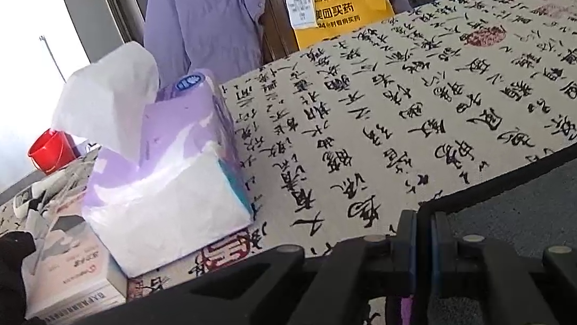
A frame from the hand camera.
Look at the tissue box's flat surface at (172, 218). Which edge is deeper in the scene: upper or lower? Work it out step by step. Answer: Normal (right, down, forward): x=0.21, y=0.48, z=-0.85
Result: lower
